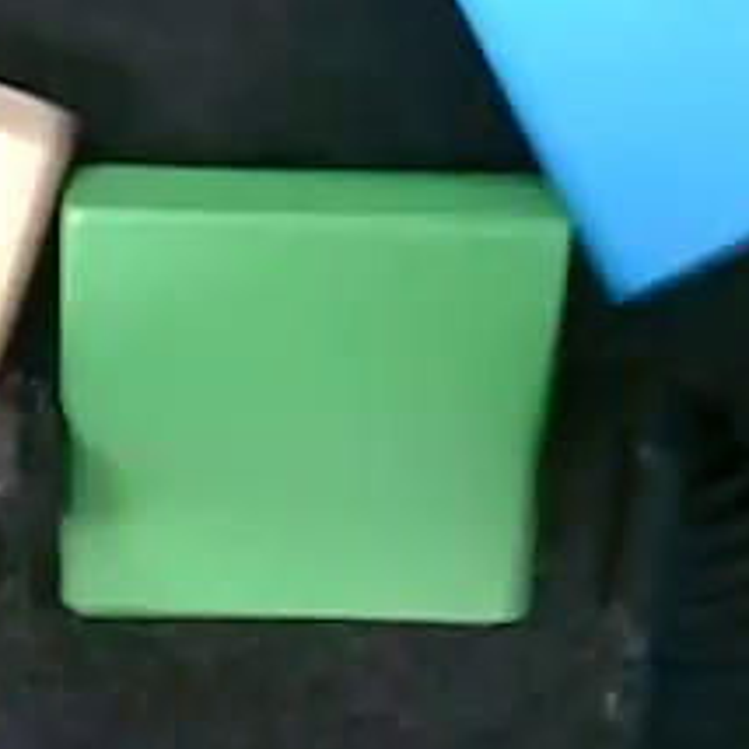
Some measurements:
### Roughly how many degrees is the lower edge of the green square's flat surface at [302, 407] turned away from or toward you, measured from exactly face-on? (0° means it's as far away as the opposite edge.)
away by 30°

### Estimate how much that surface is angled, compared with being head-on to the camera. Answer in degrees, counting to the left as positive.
-3

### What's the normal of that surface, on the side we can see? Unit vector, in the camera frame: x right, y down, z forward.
(0.08, 0.49, -0.87)

